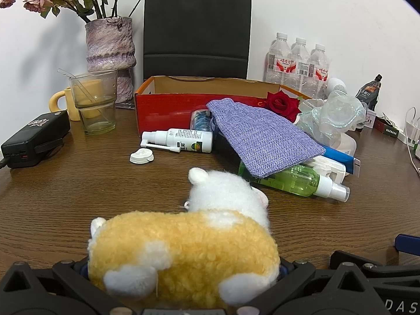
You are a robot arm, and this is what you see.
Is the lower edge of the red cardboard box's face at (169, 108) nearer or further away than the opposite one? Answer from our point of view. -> further away
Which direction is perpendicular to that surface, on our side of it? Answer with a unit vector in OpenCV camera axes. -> x=0.10, y=0.48, z=-0.87
